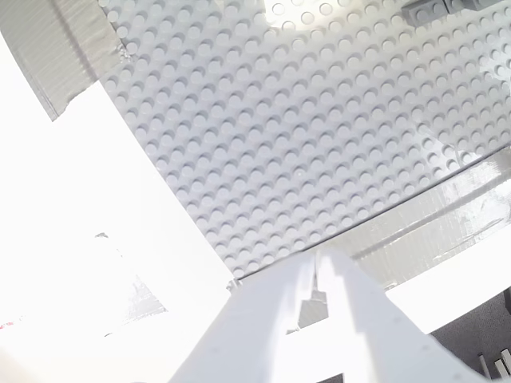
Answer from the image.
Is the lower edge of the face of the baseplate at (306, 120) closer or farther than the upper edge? farther
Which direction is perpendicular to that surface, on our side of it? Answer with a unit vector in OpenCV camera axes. x=0.02, y=0.46, z=-0.89
